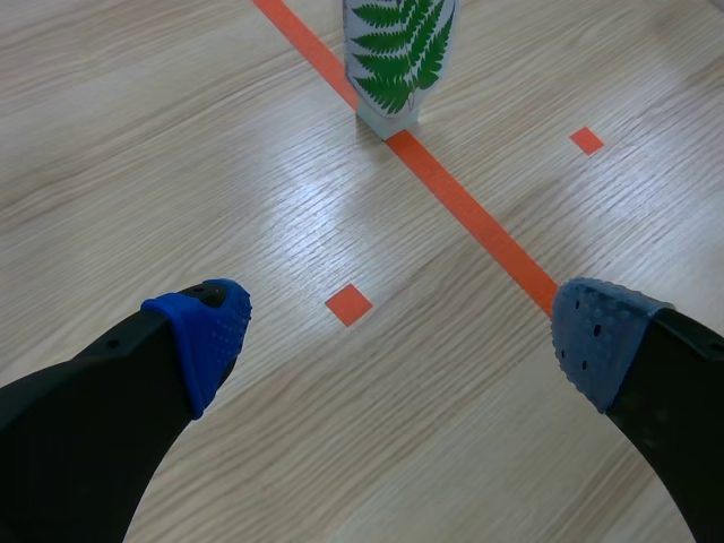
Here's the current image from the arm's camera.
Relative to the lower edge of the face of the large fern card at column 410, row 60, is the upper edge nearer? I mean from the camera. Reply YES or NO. YES
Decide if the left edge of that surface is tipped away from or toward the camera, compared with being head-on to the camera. Toward the camera
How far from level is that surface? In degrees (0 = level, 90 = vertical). 74°
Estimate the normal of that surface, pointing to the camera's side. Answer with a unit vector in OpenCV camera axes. (0.62, 0.59, -0.52)
